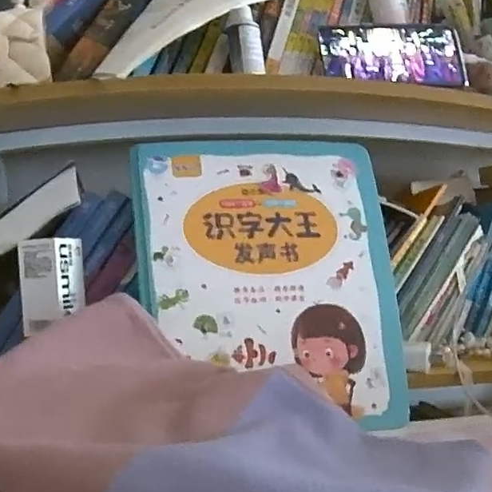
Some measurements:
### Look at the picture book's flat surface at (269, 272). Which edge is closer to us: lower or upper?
the lower edge

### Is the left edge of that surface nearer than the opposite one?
yes

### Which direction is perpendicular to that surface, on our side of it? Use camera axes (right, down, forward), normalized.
[0.18, -0.33, -0.93]

